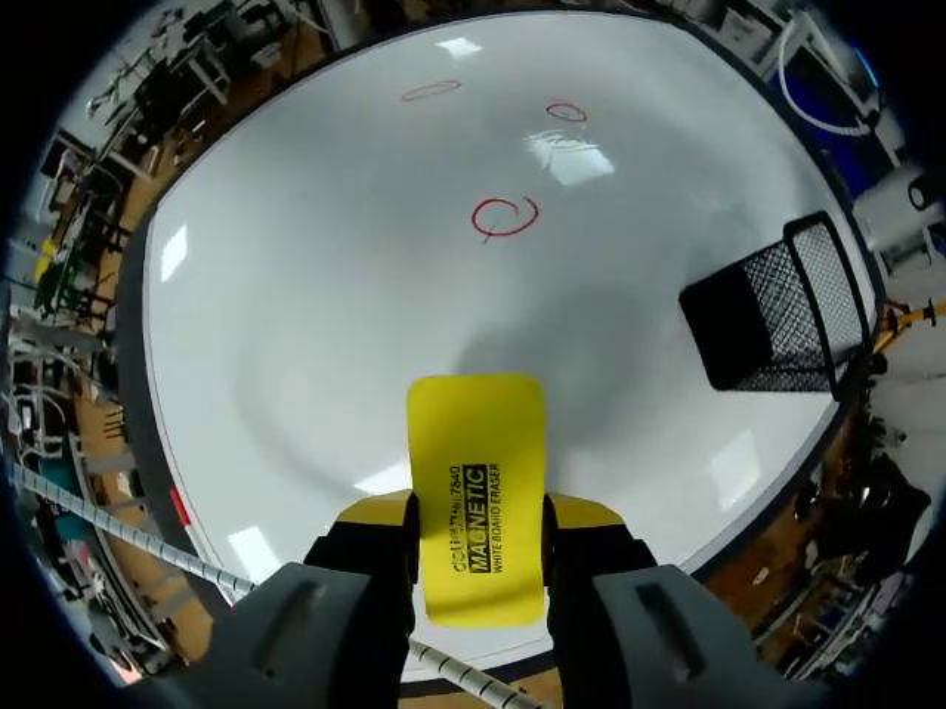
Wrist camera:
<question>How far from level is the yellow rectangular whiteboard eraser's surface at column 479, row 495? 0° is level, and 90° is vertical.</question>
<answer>7 deg</answer>
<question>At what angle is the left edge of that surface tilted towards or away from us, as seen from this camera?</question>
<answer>away by 2 deg</answer>
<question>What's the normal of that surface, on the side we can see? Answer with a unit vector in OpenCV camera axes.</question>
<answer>(-0.05, -0.23, -0.97)</answer>
